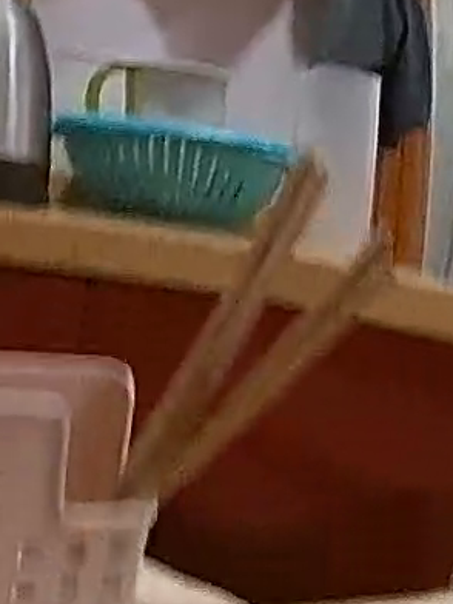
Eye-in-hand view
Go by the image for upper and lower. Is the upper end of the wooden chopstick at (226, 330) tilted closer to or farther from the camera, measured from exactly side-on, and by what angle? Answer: Farther from the camera by 2 degrees.
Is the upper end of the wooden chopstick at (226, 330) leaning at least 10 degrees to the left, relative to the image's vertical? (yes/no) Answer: No.
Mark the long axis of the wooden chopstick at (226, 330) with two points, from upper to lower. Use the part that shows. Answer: (316, 158) and (126, 499)
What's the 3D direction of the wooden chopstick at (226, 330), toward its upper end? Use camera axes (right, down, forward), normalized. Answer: (0.51, -0.86, 0.06)
